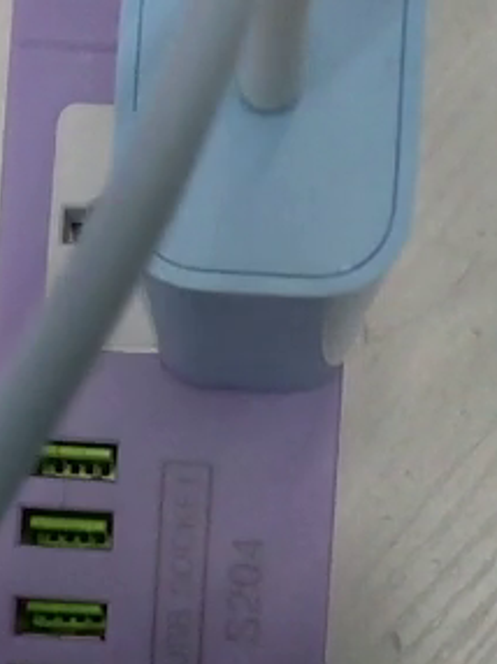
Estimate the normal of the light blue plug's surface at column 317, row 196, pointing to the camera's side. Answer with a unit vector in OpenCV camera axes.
x=0.03, y=-0.24, z=-0.97
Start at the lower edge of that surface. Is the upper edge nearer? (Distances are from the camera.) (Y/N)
N
